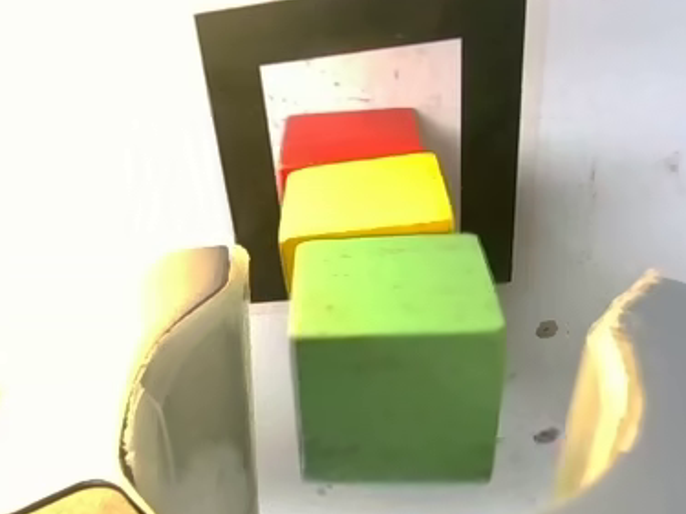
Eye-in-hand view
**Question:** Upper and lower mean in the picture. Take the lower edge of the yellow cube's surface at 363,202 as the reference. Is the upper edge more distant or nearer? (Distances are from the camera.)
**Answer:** More distant

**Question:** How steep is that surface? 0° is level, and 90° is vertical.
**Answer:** 88 deg

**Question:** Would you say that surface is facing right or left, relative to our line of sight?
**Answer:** Left

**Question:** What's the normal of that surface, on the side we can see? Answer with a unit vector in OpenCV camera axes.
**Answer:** (-0.11, -0.84, -0.53)

